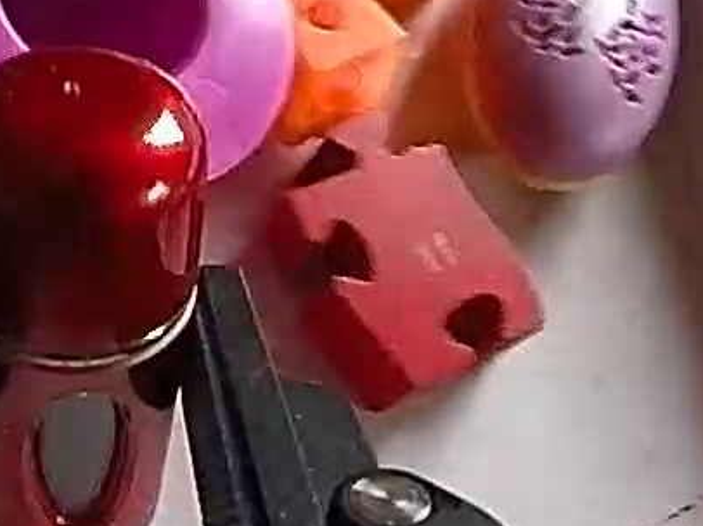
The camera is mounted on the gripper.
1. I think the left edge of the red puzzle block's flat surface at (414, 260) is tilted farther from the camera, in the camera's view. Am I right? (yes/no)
no
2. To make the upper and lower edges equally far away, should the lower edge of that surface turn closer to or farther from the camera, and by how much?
turn it 23° farther from the camera
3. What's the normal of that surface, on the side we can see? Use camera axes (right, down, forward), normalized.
(0.40, -0.35, -0.85)
